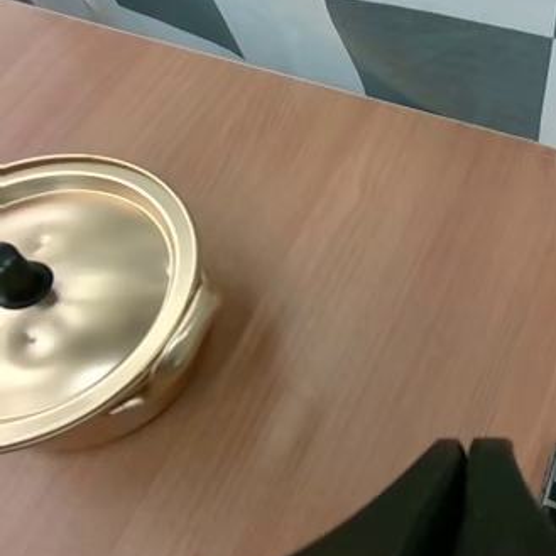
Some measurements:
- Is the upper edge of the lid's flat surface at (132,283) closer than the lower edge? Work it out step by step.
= Normal (right, down, forward): x=-0.27, y=-0.53, z=-0.80
Result: No
